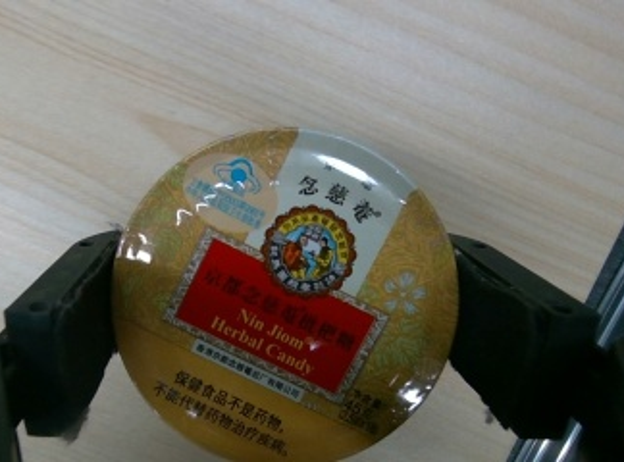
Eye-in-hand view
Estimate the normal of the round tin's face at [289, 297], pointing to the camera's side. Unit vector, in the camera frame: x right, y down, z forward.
x=0.14, y=0.08, z=-0.99
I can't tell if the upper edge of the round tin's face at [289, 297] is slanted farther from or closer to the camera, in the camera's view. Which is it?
closer to the camera
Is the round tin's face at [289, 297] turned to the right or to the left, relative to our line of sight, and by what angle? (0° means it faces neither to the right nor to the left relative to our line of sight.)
to the right by 5 deg
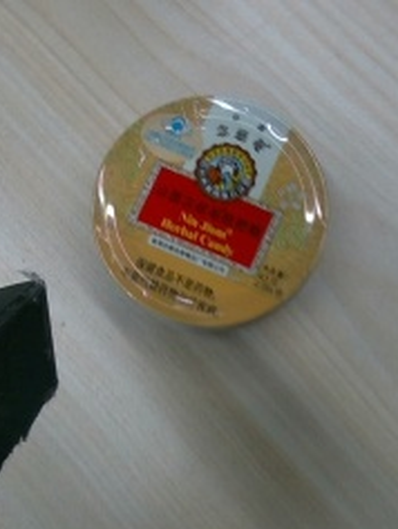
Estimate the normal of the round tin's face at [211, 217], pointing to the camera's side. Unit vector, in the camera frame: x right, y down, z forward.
x=-0.08, y=-0.13, z=-0.99
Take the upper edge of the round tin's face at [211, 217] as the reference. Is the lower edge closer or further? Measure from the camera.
closer
